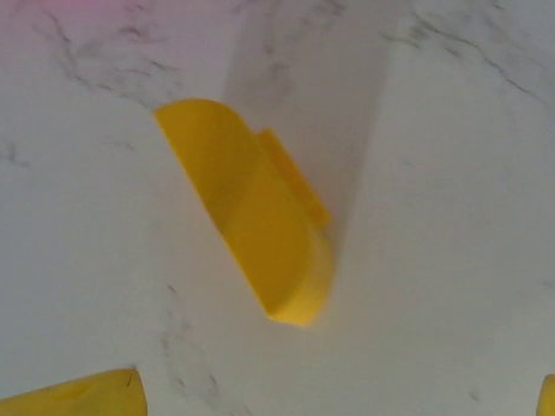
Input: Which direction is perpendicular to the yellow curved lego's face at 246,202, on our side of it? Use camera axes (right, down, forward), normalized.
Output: [-0.29, -0.28, -0.91]
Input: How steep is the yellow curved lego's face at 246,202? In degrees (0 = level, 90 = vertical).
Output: 0°
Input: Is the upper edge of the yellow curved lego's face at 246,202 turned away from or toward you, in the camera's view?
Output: away
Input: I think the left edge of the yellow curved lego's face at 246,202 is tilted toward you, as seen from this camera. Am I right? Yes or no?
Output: no
